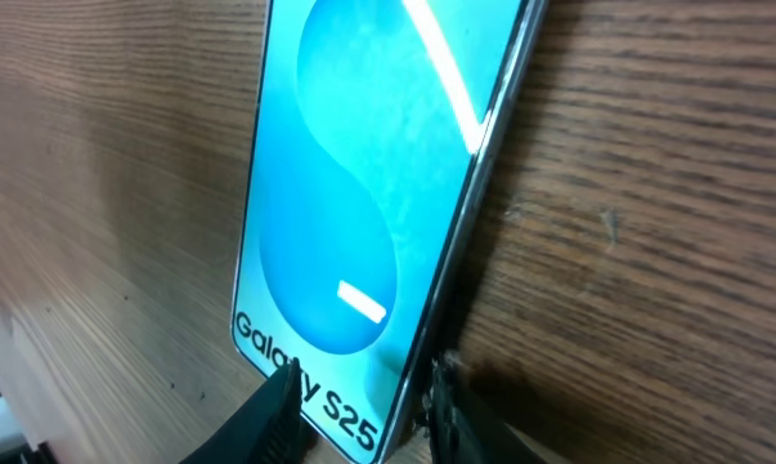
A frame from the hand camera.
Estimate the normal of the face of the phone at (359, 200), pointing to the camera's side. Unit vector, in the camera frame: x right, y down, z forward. [-0.59, 0.17, -0.79]
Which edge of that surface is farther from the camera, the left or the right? Left
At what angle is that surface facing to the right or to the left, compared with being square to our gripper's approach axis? Left by 39 degrees
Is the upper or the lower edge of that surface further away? Lower
